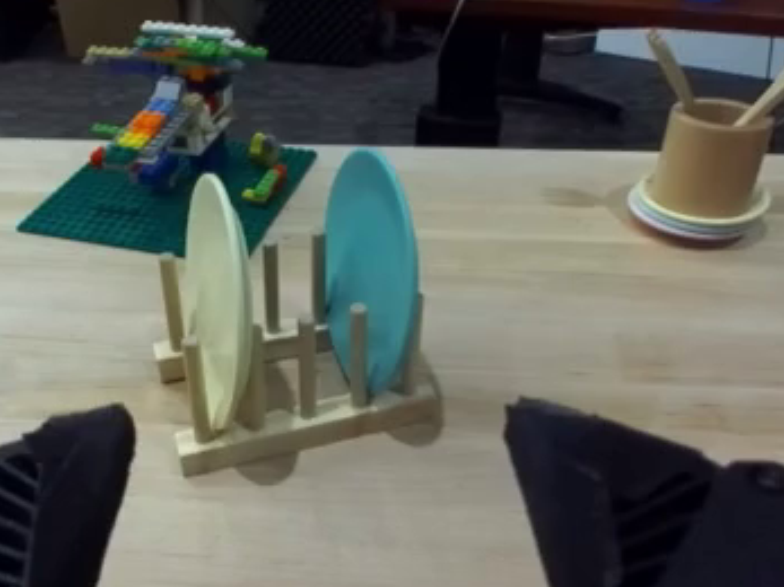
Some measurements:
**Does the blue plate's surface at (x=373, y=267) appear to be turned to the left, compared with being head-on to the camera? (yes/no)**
Yes

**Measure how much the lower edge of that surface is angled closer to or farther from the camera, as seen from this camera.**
1° farther

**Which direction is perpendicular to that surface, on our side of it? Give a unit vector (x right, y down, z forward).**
[-0.92, 0.01, -0.38]

